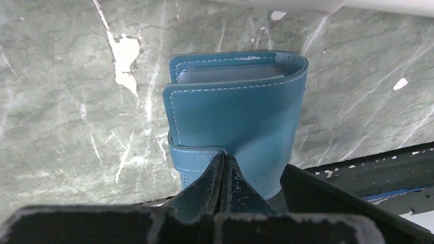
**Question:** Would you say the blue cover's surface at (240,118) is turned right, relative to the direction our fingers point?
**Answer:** Yep

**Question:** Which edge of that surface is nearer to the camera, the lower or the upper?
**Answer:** Upper

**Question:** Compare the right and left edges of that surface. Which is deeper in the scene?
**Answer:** Right

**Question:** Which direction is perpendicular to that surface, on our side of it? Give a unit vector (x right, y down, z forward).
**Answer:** (0.15, 0.63, -0.76)

